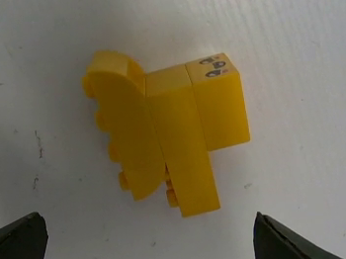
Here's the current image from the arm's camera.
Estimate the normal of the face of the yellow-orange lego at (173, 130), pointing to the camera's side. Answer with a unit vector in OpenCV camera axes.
(0.06, 0.41, -0.91)
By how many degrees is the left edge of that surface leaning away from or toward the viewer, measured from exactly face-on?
4 degrees toward
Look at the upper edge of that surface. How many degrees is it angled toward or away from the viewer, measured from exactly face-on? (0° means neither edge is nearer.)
25 degrees toward
